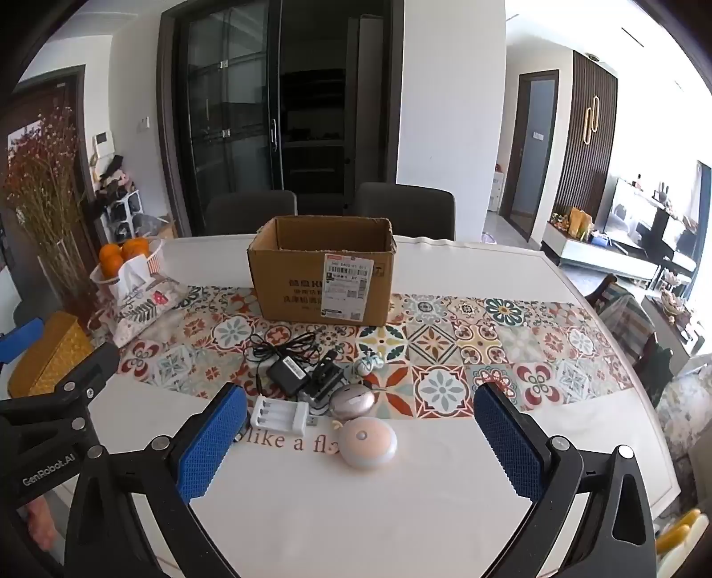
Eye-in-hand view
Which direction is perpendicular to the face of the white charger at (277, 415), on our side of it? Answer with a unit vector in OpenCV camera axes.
x=0.08, y=-0.77, z=-0.63
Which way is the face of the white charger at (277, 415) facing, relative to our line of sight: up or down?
up
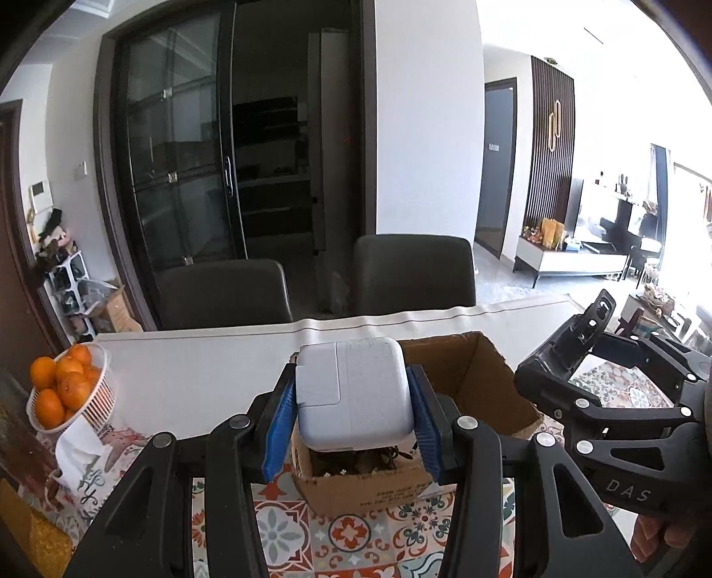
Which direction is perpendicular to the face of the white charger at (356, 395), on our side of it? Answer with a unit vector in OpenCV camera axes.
x=-0.06, y=-0.60, z=-0.80
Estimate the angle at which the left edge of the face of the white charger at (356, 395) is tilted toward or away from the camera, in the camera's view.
3° away
